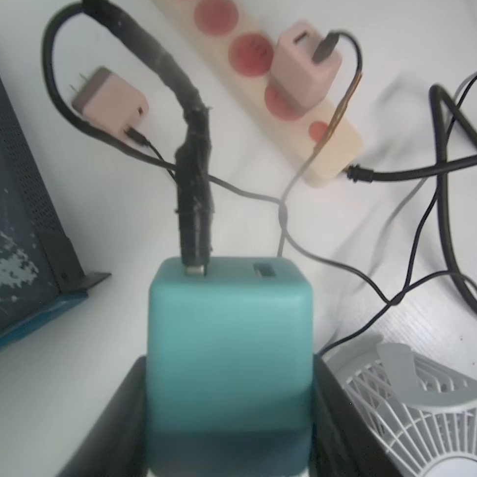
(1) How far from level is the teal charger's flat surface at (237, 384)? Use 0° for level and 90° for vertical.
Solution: 16 degrees
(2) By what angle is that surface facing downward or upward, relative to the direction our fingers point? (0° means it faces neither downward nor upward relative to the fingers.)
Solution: 26 degrees upward
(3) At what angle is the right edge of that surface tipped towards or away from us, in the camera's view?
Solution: 4 degrees away from us
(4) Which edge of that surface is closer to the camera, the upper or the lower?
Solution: the upper edge
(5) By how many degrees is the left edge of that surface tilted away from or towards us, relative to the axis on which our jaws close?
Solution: 2 degrees towards us
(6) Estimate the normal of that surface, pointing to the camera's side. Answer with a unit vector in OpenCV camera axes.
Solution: (0.07, 0.18, -0.98)
